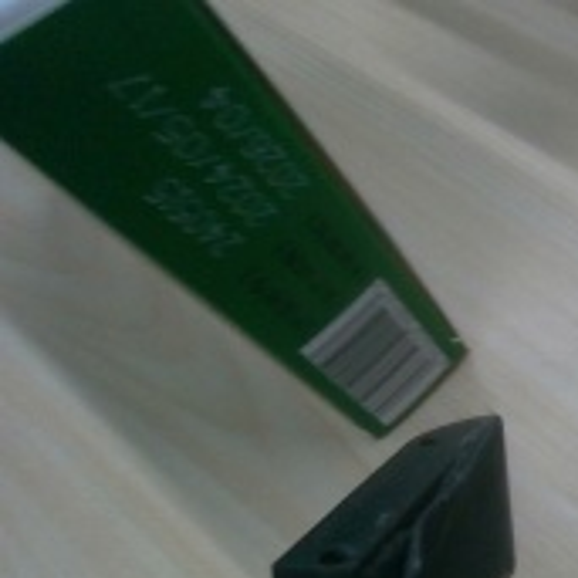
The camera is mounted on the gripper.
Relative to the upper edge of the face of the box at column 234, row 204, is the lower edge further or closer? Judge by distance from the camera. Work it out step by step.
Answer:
Normal (right, down, forward): [0.42, 0.46, -0.79]
Result: Further.
